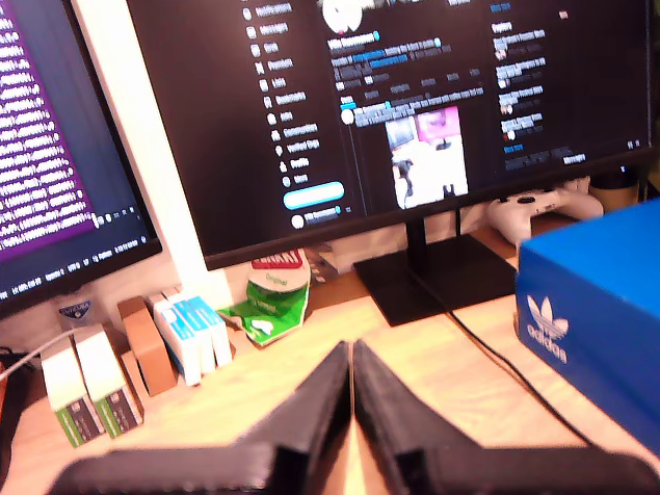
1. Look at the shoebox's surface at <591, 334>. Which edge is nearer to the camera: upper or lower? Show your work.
Normal (right, down, forward): (-0.96, 0.22, -0.18)
Result: Upper.
